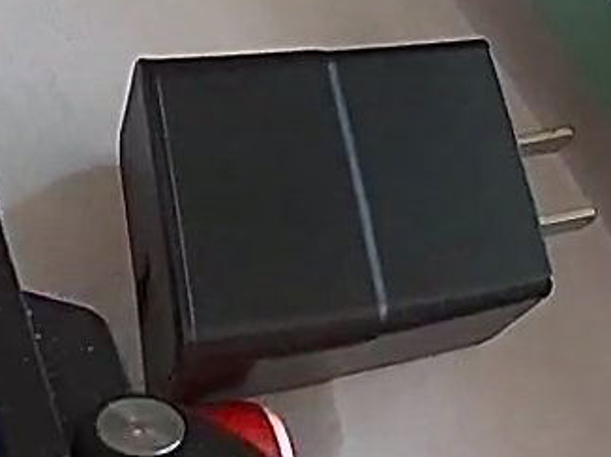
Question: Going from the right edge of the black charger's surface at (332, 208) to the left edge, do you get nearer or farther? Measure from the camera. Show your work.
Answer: Normal (right, down, forward): (0.27, -0.34, -0.90)
Result: nearer

